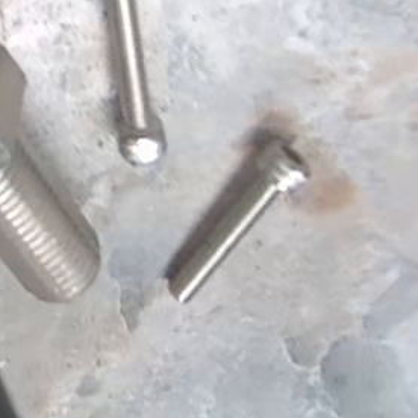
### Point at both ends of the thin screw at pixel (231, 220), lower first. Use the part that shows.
(168, 291) and (293, 149)

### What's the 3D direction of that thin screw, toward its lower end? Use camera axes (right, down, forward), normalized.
(-0.61, 0.64, 0.47)

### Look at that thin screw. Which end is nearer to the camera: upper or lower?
upper

